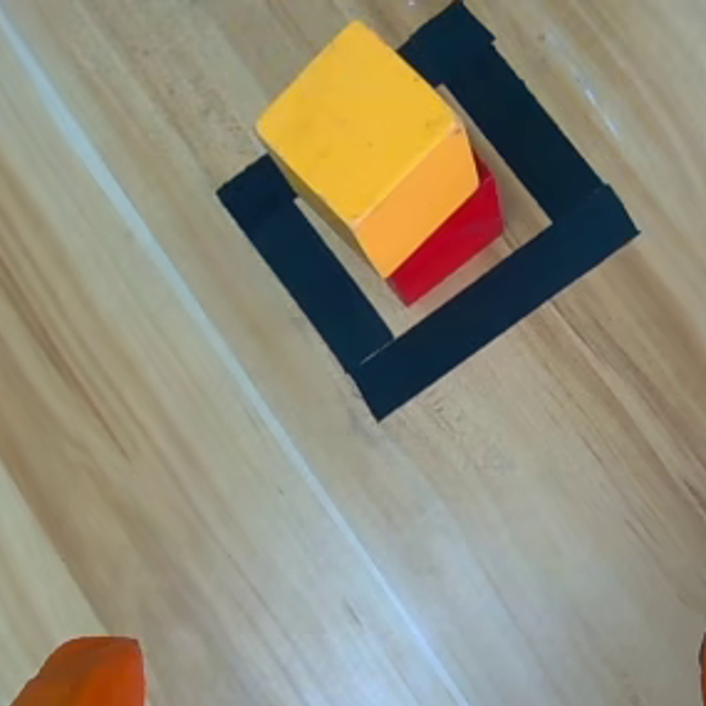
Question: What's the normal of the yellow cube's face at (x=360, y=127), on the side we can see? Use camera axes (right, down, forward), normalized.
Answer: (-0.24, -0.28, -0.93)

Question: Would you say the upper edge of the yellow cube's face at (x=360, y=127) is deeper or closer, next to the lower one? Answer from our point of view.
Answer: deeper

